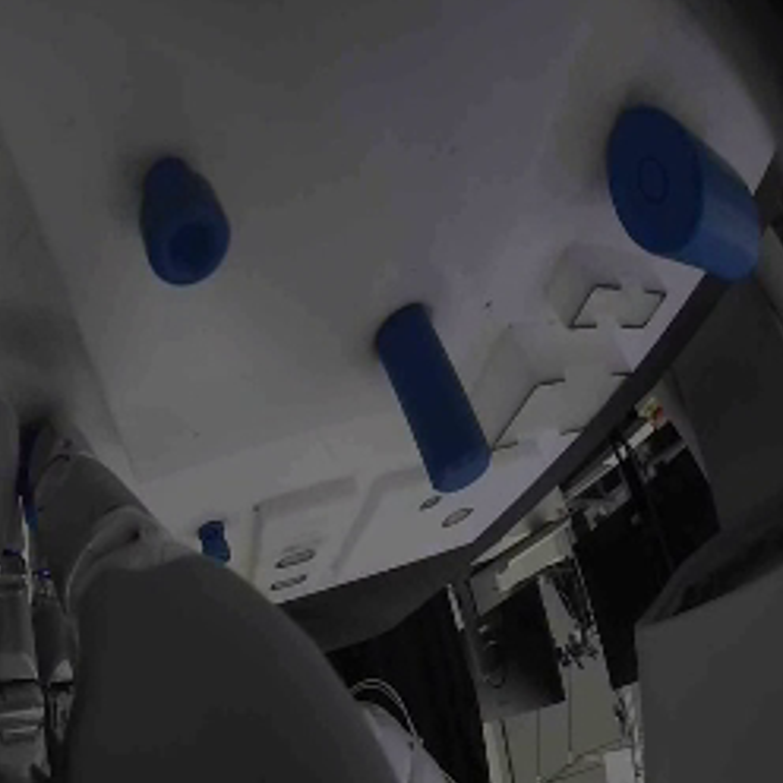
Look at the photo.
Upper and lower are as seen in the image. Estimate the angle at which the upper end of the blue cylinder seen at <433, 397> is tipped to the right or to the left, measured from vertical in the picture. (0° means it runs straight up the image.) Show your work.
Ends: upper <392, 314>; lower <468, 483>
Result: to the left by 24 deg
